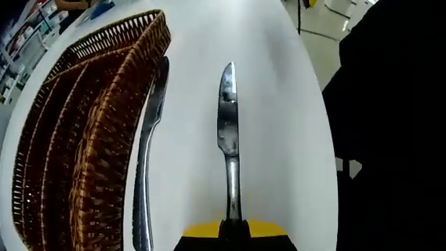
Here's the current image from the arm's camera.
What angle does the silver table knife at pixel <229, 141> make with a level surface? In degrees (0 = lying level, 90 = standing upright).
2 degrees.
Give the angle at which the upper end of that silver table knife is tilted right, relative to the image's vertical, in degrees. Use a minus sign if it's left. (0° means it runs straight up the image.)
-4
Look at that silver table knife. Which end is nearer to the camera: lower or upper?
Lower.
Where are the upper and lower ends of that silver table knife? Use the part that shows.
<224, 62> and <234, 221>
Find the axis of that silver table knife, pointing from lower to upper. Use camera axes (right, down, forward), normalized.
x=-0.04, y=-0.90, z=0.44
